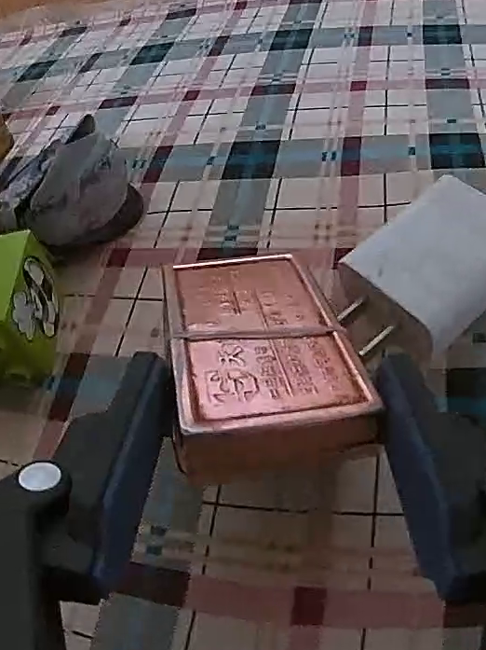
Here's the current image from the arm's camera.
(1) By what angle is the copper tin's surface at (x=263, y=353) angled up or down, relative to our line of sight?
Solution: up by 46 degrees
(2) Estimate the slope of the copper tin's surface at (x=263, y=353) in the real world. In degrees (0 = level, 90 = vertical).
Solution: 15 degrees
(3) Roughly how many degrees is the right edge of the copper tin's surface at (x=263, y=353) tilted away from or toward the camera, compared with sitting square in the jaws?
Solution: toward by 3 degrees
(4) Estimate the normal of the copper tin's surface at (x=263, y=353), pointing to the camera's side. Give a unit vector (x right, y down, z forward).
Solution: x=-0.07, y=-0.76, z=-0.65
